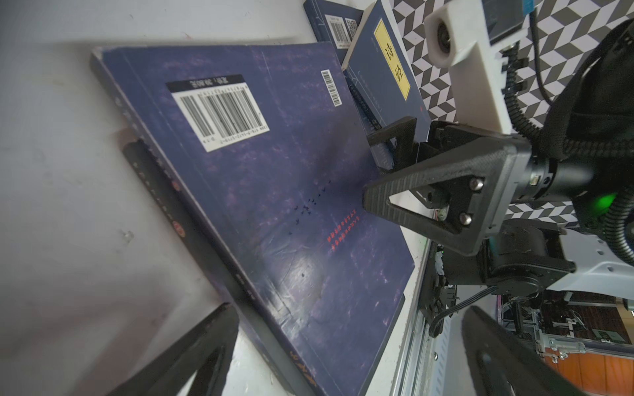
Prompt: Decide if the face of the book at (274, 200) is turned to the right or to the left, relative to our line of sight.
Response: Right

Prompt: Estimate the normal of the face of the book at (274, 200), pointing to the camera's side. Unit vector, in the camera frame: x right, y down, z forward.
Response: x=0.67, y=-0.20, z=-0.71

